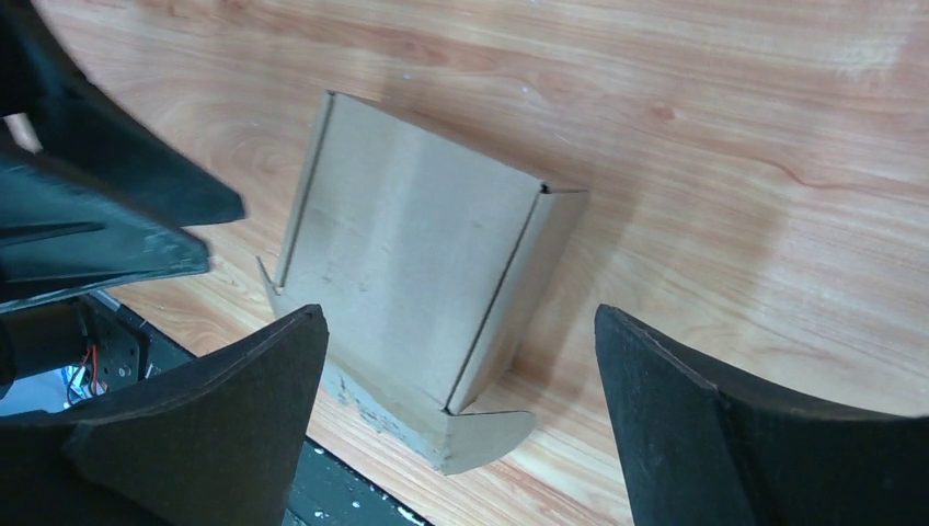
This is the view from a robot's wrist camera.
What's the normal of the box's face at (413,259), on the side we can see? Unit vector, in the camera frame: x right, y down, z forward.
x=-0.44, y=0.12, z=-0.89
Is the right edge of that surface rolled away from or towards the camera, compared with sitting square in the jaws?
towards
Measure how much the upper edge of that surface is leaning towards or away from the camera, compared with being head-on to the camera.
towards by 8°
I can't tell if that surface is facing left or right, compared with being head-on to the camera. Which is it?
left
